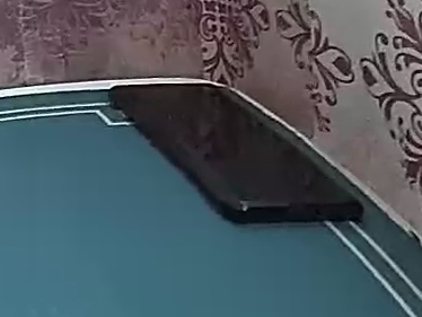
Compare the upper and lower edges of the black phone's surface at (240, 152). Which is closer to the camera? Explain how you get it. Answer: Normal (right, down, forward): x=0.10, y=-0.92, z=-0.38
Result: Lower
